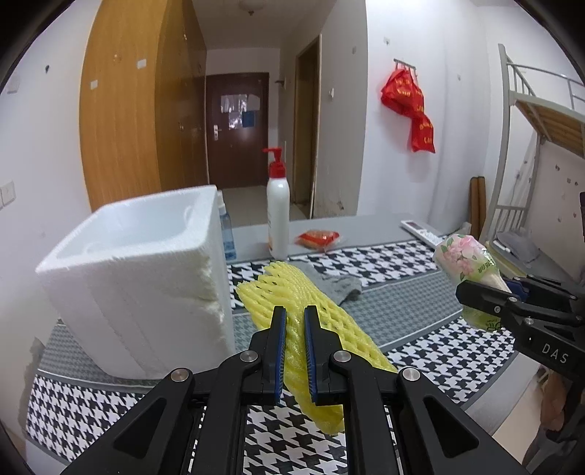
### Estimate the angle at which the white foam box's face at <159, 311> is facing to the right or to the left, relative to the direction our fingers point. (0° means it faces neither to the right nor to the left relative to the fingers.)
right by 17 degrees

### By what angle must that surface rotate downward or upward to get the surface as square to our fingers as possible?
turn it up by 16 degrees

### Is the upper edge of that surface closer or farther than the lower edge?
closer

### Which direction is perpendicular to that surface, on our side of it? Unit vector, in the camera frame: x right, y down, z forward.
x=0.28, y=0.44, z=-0.85

